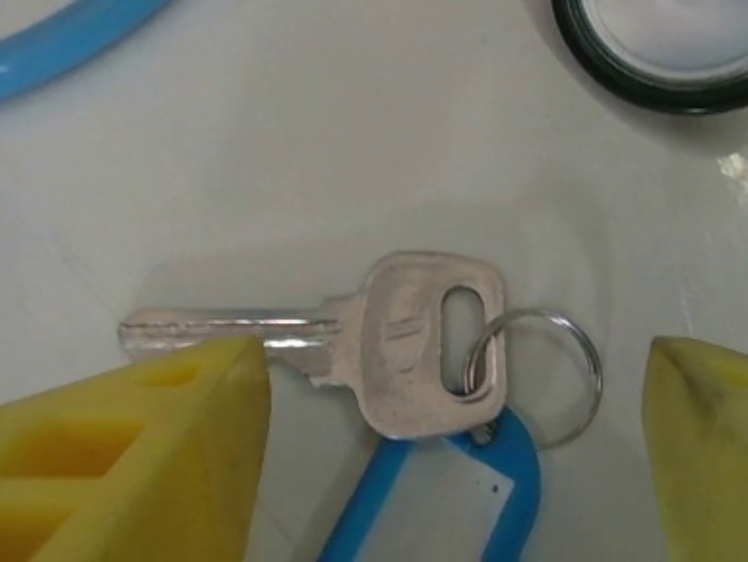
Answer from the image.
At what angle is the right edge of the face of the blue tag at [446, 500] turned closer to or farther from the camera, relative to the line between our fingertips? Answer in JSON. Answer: {"direction": "none", "degrees": 0}
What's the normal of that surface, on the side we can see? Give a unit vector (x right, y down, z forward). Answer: [-0.10, -0.21, -0.97]
